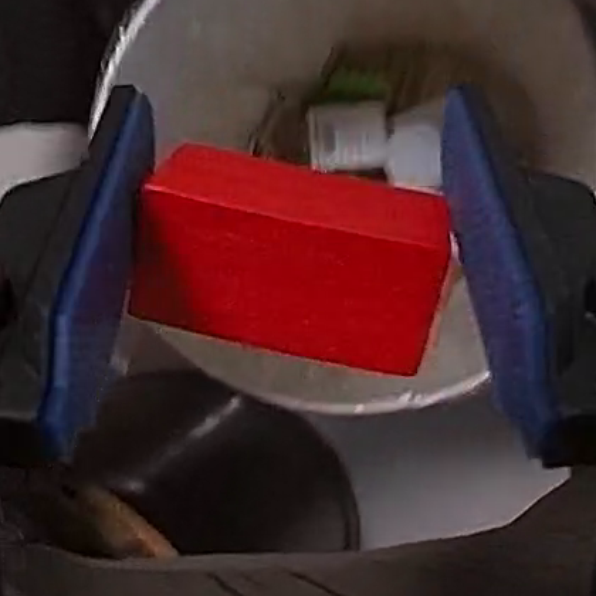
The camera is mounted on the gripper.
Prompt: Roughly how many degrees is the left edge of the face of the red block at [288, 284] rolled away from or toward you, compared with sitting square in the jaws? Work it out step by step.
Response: Normal (right, down, forward): [-0.09, 0.54, -0.84]
Line between the fingertips: [1.00, 0.00, 0.01]
Result: 6° away.

